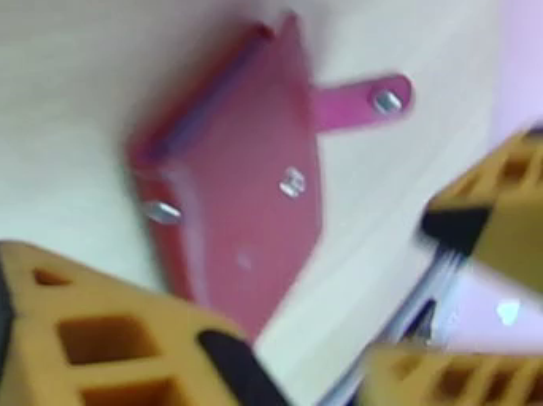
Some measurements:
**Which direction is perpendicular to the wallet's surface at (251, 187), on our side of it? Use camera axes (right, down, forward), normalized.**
x=0.85, y=0.21, z=-0.48

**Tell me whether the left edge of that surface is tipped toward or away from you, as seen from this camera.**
Toward me

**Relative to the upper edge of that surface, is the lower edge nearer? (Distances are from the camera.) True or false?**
False

